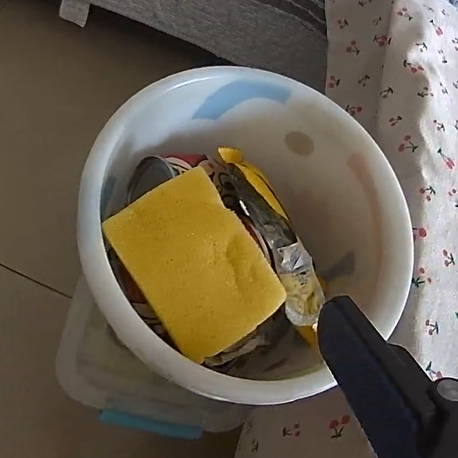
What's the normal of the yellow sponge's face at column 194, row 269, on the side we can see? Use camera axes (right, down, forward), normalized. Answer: x=0.24, y=-0.24, z=-0.94
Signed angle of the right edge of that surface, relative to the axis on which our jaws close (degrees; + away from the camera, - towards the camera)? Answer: 3
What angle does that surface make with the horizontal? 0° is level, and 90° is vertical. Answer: 9°
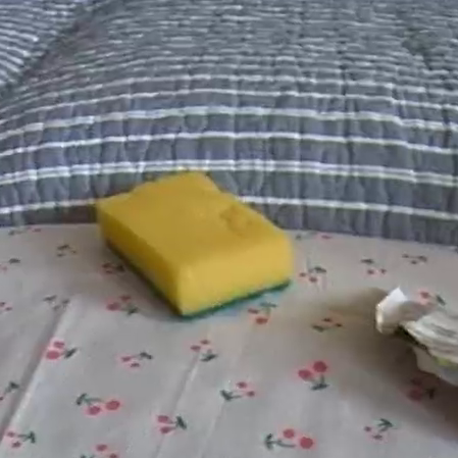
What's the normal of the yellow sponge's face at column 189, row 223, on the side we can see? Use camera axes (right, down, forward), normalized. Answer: x=-0.01, y=-0.84, z=-0.54
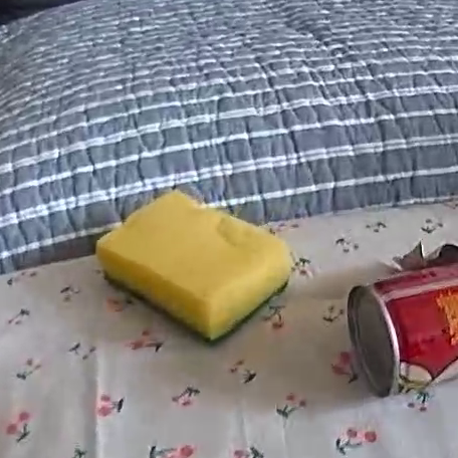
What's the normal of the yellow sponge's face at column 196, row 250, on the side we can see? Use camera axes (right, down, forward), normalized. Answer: x=-0.04, y=-0.80, z=-0.60
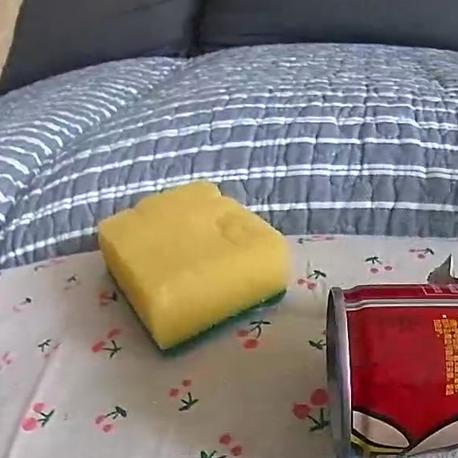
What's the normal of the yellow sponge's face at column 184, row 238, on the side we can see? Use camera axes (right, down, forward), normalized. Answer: x=-0.06, y=-0.86, z=-0.50
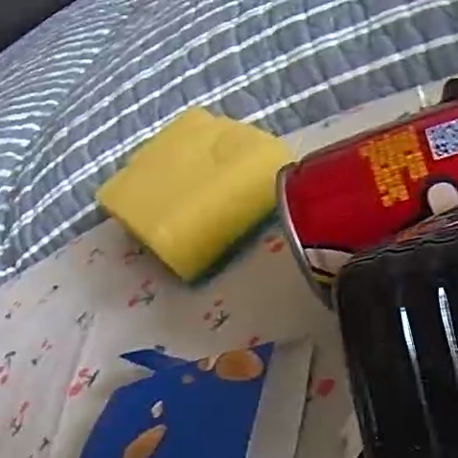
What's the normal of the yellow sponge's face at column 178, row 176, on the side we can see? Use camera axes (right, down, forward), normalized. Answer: x=-0.52, y=-0.67, z=-0.53
